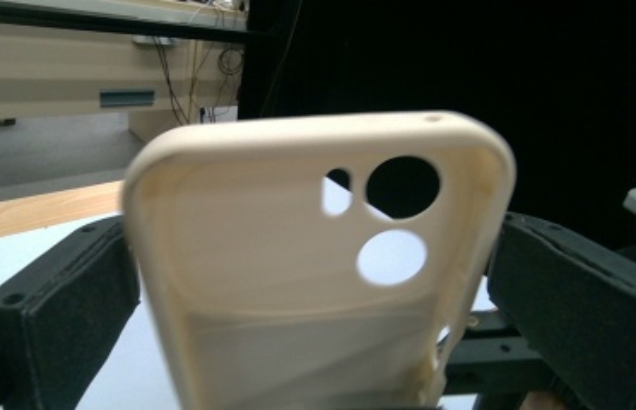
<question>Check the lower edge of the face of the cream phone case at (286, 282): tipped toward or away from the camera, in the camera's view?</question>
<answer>Away</answer>
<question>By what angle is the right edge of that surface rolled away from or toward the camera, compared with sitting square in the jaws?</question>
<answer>7° away</answer>
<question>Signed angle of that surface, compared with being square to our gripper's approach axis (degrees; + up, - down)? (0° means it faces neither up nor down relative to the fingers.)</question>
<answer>-11</answer>
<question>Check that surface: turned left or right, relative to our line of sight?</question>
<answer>Right</answer>
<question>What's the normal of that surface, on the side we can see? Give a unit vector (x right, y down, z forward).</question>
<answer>(0.22, 0.49, -0.84)</answer>
